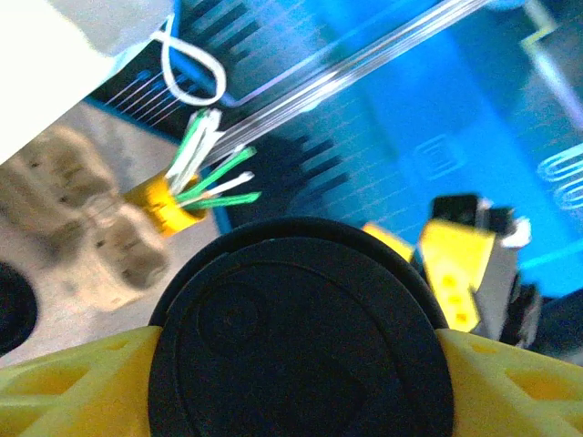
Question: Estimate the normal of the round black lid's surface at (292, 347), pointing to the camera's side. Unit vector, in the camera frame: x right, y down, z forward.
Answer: [-0.12, -0.43, -0.90]

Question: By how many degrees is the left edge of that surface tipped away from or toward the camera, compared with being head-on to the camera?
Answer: away by 7 deg

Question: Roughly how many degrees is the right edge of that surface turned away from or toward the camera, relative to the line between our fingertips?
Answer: toward by 6 deg

